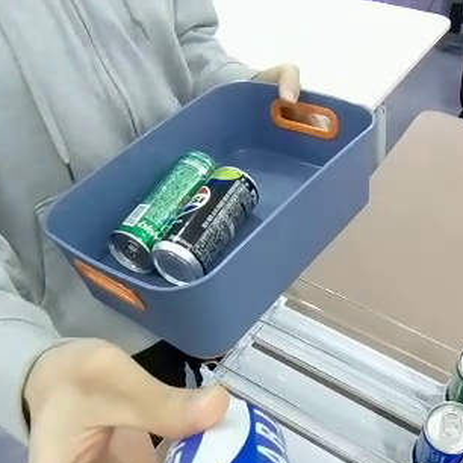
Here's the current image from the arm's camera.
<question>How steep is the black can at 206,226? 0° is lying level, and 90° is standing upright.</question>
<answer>1°</answer>
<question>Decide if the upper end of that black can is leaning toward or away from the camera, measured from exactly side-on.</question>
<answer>away</answer>
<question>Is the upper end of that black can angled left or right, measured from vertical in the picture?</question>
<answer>right</answer>
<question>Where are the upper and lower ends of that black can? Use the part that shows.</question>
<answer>246,174 and 167,279</answer>
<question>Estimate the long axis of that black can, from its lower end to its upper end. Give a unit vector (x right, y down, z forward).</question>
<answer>[0.48, -0.67, 0.57]</answer>
